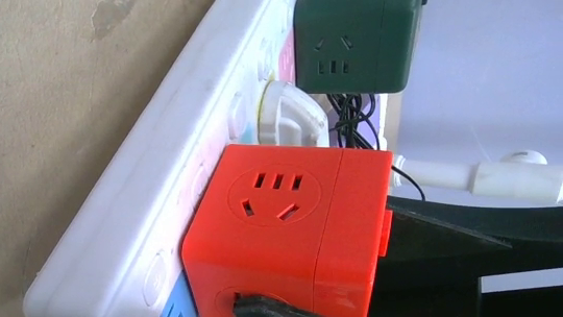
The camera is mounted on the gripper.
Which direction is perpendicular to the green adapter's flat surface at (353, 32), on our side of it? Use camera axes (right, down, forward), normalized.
[-0.19, 0.62, -0.76]
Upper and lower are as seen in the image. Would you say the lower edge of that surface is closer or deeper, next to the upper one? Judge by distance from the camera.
deeper
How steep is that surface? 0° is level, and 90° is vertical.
80°
